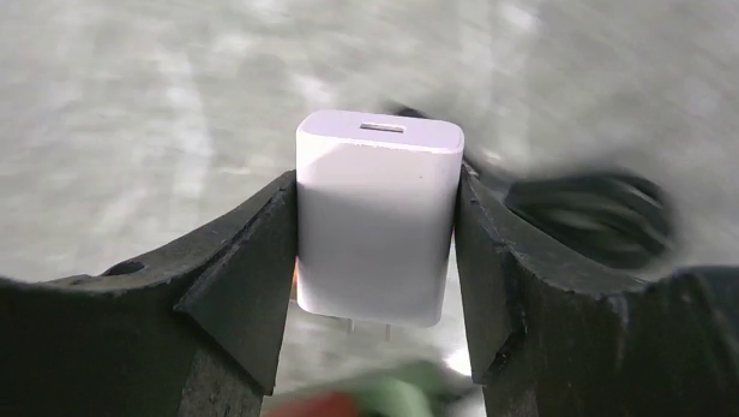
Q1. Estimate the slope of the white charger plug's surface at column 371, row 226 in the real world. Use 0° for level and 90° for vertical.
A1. 26°

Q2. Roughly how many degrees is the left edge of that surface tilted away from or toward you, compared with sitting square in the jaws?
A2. 6° away from me

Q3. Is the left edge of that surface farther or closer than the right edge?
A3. farther

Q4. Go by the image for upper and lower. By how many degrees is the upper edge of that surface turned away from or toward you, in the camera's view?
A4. 29° toward me

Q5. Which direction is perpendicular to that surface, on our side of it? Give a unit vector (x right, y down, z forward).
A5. (-0.17, 0.45, -0.88)

